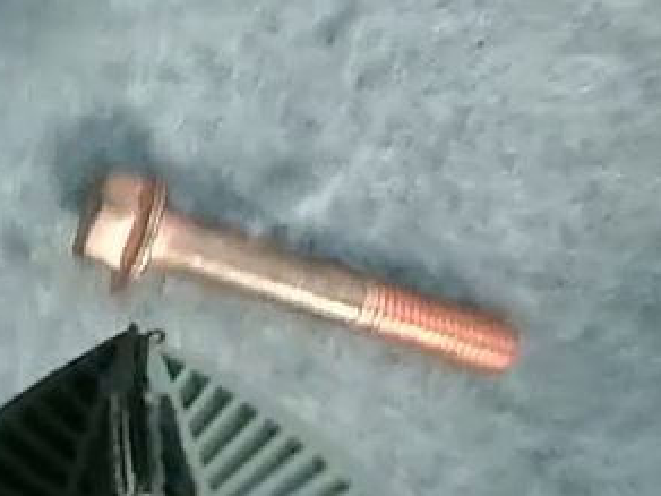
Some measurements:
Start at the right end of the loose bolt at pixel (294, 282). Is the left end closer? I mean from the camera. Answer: Yes.
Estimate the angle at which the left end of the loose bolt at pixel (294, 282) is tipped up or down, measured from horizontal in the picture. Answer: 18° up.
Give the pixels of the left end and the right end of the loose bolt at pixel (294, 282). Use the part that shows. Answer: (84, 214) and (517, 354)
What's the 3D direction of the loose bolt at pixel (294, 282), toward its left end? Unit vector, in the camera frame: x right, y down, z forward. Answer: [-0.92, -0.30, -0.23]
